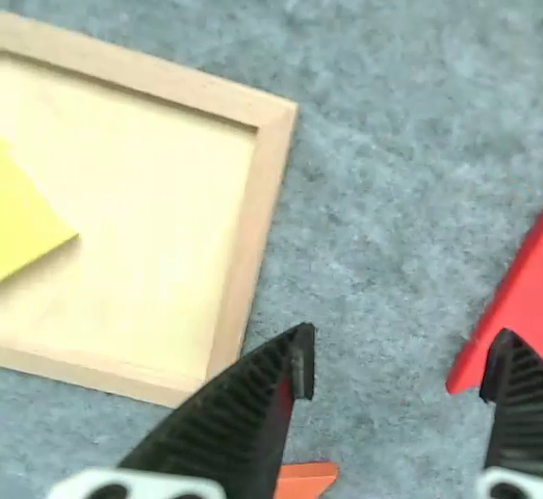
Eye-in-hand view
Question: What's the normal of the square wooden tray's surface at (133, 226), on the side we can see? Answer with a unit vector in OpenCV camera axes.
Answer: x=-0.15, y=0.38, z=-0.91

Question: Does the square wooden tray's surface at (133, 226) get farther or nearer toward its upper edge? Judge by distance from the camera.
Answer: nearer

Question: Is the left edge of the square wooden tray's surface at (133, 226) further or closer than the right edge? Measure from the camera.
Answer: further

